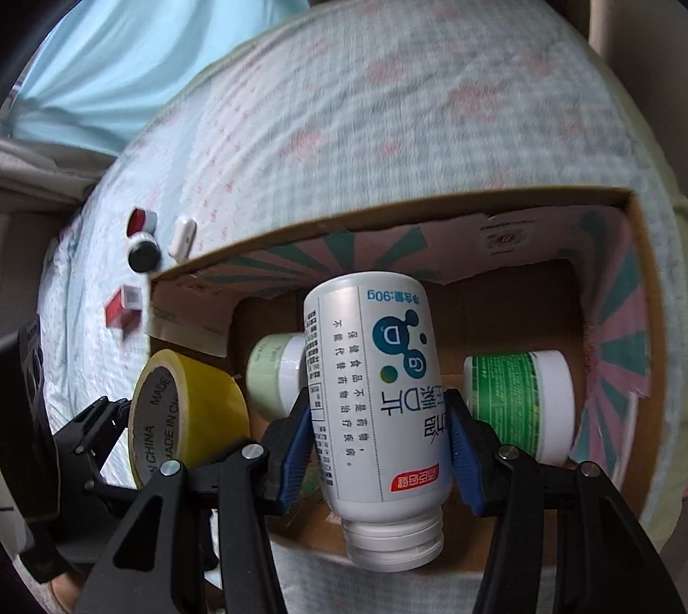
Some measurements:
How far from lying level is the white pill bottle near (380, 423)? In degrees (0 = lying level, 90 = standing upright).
6 degrees

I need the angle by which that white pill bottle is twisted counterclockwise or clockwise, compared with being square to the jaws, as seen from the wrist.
counterclockwise by 7 degrees

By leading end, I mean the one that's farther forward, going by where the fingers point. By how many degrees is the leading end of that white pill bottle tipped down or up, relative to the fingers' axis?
up by 65 degrees

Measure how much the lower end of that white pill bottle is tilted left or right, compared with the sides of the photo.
right by 7 degrees

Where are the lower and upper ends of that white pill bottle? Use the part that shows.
(398, 571) and (364, 272)

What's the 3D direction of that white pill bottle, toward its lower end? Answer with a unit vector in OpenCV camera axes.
(0.09, 0.97, -0.24)

